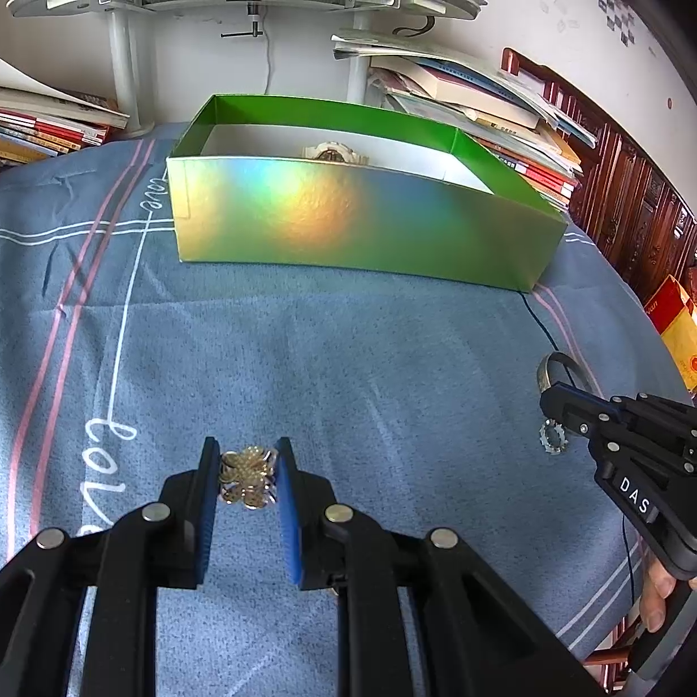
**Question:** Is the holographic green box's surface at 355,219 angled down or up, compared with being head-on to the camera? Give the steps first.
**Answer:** Normal (right, down, forward): x=0.13, y=0.80, z=-0.59
Result: Down

